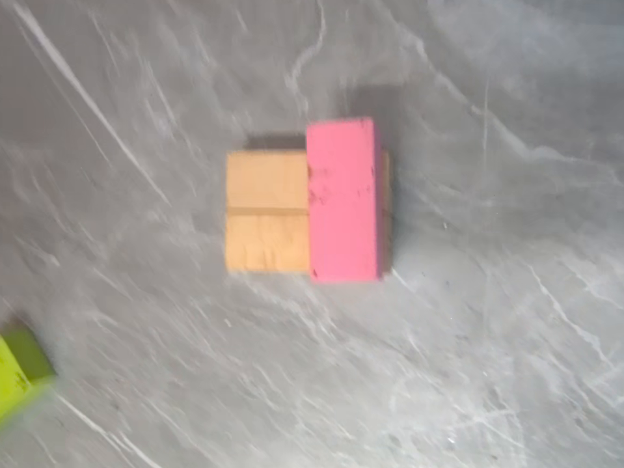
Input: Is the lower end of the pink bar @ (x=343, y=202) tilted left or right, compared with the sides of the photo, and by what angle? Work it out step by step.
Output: Ends: lower (x=343, y=282); upper (x=343, y=117)
Result: 0 deg
